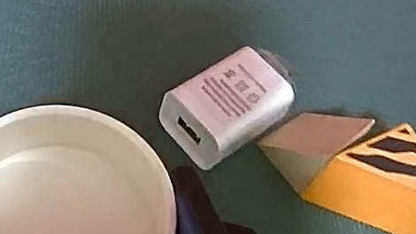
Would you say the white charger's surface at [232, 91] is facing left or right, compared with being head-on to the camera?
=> Right.
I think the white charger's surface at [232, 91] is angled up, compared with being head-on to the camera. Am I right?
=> Yep.
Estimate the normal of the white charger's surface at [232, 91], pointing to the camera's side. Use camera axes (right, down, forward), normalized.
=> x=0.26, y=-0.53, z=-0.81
